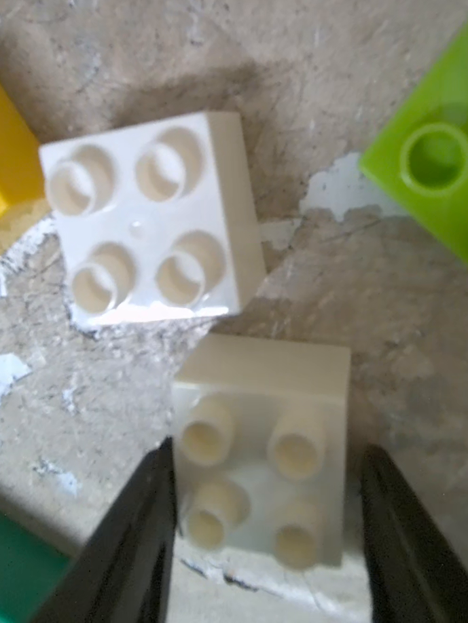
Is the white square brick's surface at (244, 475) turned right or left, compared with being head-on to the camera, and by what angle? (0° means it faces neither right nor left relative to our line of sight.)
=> 13° left
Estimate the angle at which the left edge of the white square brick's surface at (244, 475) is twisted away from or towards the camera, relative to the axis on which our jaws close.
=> 9° away from the camera
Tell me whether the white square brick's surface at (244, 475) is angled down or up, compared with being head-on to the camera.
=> down
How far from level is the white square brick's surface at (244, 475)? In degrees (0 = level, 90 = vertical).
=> 7°
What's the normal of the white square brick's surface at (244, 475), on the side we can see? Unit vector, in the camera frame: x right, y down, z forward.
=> [-0.22, 0.27, -0.94]
